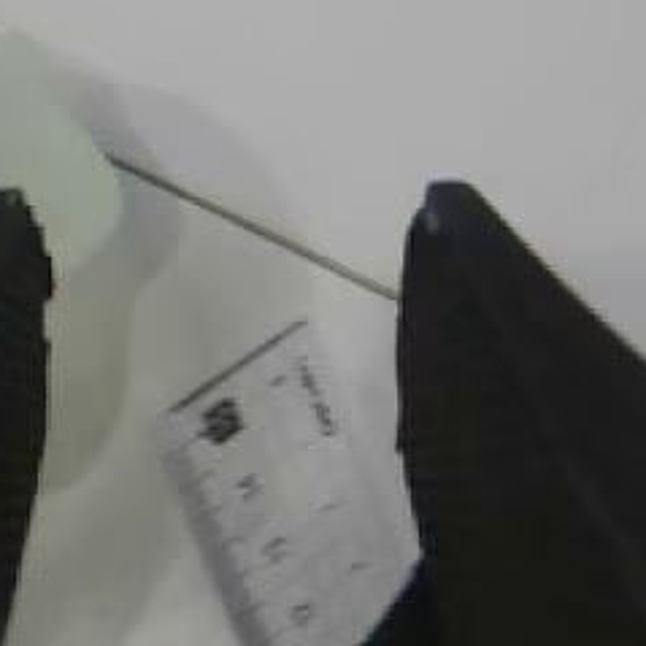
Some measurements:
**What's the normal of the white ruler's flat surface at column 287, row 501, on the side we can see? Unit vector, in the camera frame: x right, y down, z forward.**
x=0.59, y=0.16, z=-0.79

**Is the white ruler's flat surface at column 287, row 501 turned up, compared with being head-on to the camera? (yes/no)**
no

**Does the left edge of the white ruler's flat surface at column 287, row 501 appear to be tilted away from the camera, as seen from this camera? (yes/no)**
no

